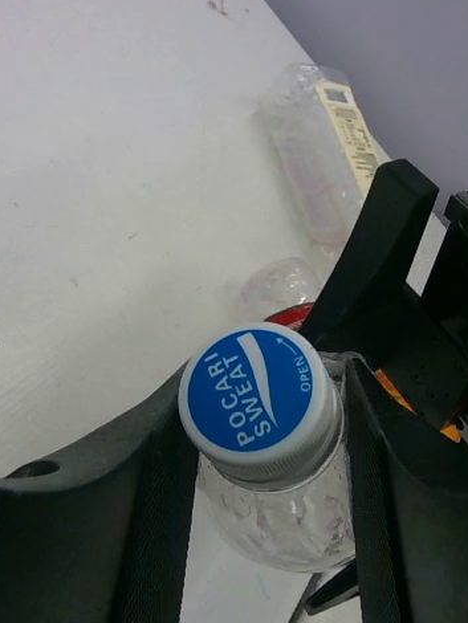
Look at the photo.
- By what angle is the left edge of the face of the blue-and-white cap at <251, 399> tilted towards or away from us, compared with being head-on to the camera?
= away by 13 degrees
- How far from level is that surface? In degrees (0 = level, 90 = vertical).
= 44 degrees
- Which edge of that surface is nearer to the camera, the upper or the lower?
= lower
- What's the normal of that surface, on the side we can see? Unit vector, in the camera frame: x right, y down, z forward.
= [-0.22, -0.53, -0.82]
